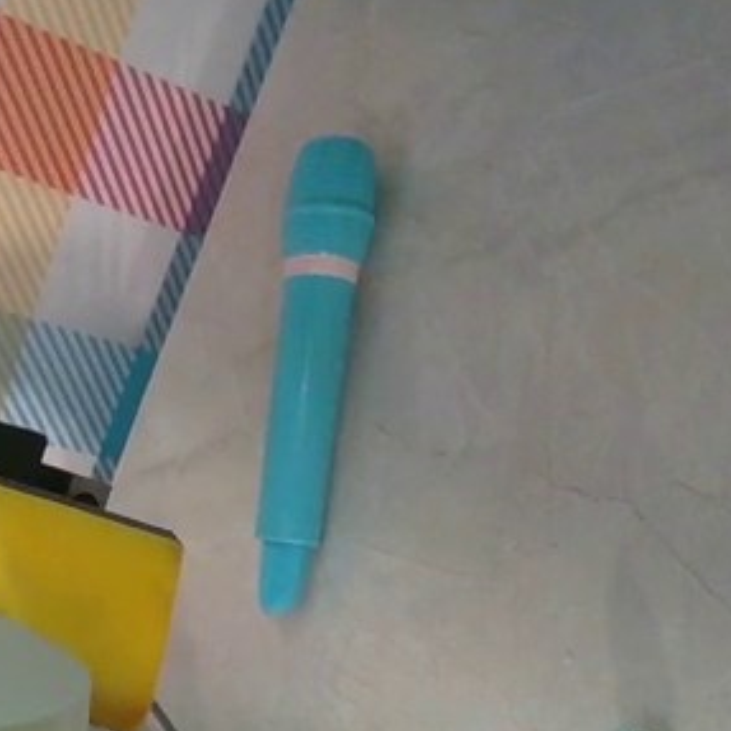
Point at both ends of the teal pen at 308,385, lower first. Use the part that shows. 280,615 and 337,138
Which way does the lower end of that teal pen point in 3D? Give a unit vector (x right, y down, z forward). [-0.09, 0.98, -0.18]
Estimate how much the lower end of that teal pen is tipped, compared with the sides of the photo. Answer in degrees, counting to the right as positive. -7
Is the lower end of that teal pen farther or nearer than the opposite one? Nearer.
